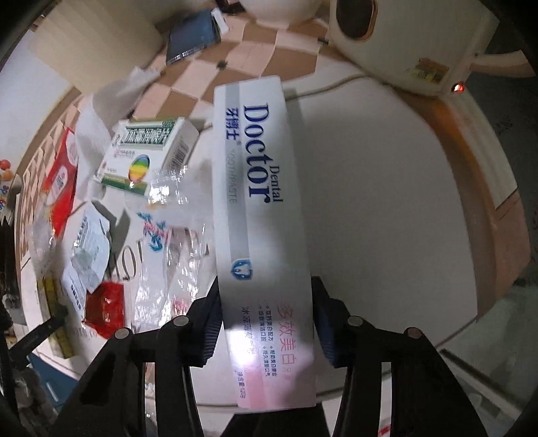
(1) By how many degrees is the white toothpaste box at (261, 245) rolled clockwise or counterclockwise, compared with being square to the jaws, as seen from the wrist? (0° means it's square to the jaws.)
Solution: 6° counterclockwise
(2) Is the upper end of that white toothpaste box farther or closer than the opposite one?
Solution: Farther
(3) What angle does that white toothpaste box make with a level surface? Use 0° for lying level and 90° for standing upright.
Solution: 2°
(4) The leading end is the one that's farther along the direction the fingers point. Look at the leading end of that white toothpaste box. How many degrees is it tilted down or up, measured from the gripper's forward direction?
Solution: 65° up
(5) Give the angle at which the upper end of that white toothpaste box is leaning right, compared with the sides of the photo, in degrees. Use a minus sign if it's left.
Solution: -5
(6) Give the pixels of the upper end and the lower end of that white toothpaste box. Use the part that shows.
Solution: (248, 78) and (279, 410)
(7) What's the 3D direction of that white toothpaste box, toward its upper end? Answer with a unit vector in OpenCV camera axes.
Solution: [-0.09, -0.98, 0.20]
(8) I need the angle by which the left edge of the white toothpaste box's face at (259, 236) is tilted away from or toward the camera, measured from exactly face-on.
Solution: 5° away
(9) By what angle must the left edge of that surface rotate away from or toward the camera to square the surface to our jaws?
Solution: Turn it 2° toward the camera
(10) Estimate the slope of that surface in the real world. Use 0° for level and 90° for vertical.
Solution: 8°
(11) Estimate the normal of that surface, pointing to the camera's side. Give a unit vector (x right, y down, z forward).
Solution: [-0.05, -0.19, -0.98]
